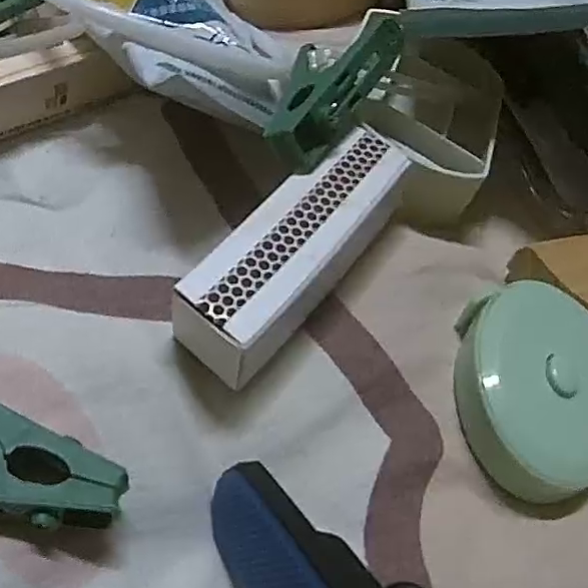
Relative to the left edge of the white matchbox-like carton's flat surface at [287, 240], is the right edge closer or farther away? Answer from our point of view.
farther away
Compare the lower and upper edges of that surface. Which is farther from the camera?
the upper edge
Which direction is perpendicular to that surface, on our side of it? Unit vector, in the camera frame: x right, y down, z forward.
(0.25, -0.48, -0.84)
